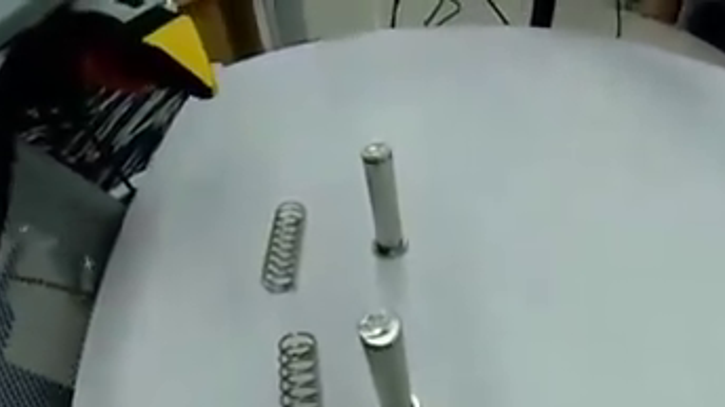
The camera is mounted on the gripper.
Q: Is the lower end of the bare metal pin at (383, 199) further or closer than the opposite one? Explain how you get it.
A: Ends: lower (392, 256); upper (375, 142)
Axis, upper to lower (right, down, forward): [0.16, 0.75, 0.65]
Result: further
